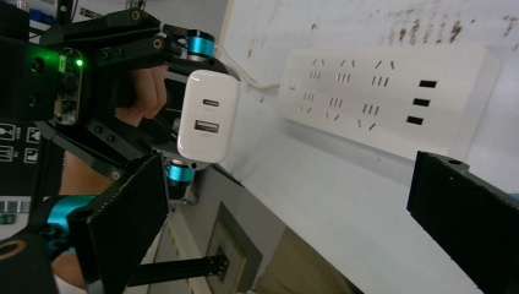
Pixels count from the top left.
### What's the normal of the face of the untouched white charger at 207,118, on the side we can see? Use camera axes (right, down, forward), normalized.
x=0.09, y=0.17, z=-0.98

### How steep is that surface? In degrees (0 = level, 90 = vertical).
64°.

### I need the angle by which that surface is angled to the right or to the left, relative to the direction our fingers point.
5° to the right.

